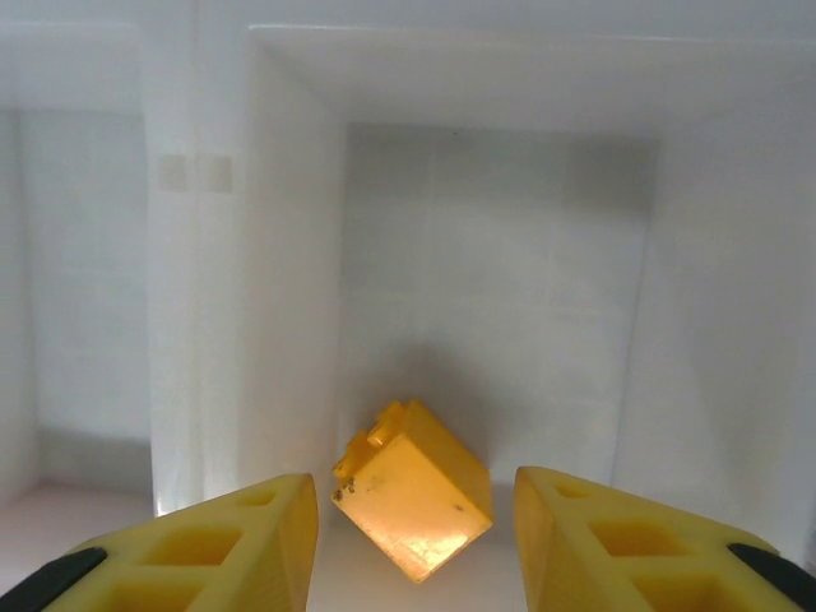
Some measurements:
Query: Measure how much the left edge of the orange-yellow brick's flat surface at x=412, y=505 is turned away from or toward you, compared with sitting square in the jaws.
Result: 6° away
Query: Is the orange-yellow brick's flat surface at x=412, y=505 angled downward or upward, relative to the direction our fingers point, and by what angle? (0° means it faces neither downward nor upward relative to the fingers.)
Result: 16° up
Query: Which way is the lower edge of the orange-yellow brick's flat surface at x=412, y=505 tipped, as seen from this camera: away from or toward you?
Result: away
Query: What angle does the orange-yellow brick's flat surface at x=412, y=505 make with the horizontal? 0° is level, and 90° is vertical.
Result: 1°
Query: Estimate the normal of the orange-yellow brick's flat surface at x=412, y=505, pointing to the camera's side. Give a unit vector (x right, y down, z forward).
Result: (-0.10, 0.16, -0.98)
